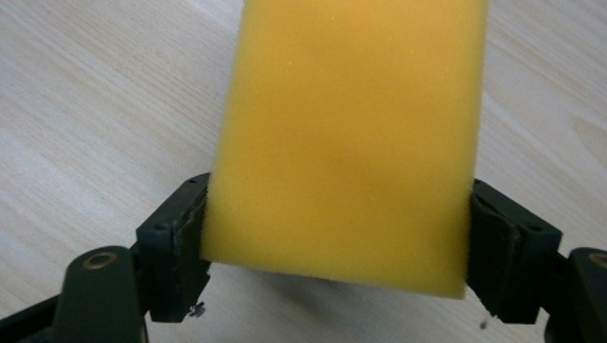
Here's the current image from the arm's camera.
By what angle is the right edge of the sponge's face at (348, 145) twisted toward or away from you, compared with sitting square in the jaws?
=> 2° toward.
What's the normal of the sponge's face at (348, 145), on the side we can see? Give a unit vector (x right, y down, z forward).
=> x=-0.02, y=-0.07, z=-1.00
